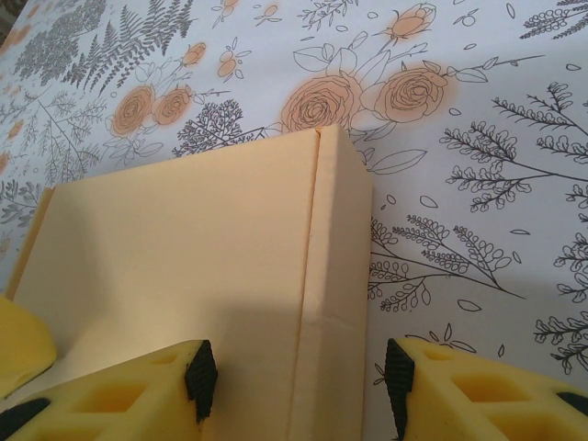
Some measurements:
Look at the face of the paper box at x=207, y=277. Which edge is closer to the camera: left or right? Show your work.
Normal (right, down, forward): [-0.46, -0.32, -0.83]
Result: right
